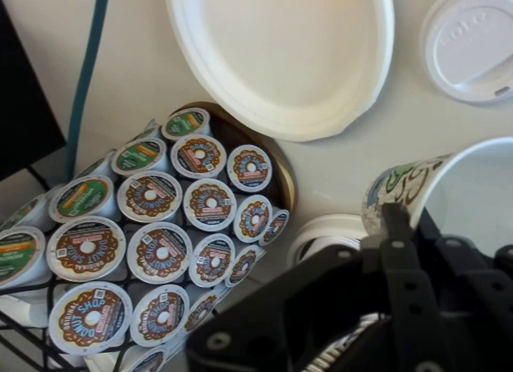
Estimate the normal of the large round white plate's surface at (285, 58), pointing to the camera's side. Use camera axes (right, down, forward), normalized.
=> x=-0.55, y=0.56, z=-0.62
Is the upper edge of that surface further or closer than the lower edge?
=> closer
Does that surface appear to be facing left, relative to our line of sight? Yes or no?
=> yes
